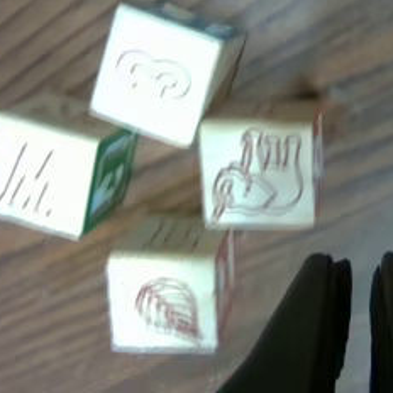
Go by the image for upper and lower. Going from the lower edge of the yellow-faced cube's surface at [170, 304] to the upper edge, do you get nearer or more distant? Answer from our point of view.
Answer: nearer
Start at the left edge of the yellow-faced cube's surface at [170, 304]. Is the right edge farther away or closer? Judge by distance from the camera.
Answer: closer
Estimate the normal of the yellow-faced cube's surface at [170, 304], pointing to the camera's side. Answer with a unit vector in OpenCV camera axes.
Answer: [-0.25, 0.37, -0.89]
